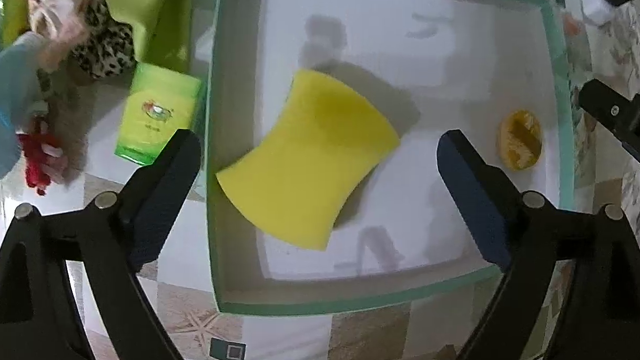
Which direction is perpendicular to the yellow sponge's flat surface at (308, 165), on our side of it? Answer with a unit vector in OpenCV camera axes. x=0.18, y=0.17, z=-0.97
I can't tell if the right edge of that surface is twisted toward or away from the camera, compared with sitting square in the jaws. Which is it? away
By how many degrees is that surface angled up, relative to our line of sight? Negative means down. -7
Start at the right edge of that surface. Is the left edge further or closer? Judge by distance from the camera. closer
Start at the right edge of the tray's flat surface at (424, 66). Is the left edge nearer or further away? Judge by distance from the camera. nearer
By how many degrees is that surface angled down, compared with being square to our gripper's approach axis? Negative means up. -33
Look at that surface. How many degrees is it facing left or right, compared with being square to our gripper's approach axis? 11° right
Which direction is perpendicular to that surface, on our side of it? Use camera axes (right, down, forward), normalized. x=0.19, y=0.11, z=-0.98
